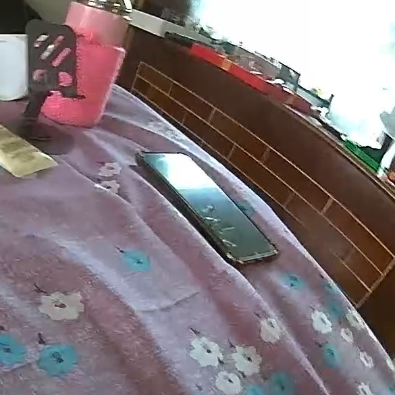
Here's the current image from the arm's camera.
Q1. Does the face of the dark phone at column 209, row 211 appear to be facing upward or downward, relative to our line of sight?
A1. up

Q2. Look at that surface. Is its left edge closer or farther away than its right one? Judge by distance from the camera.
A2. closer

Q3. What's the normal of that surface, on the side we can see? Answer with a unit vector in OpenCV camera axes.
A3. [0.44, -0.78, -0.45]

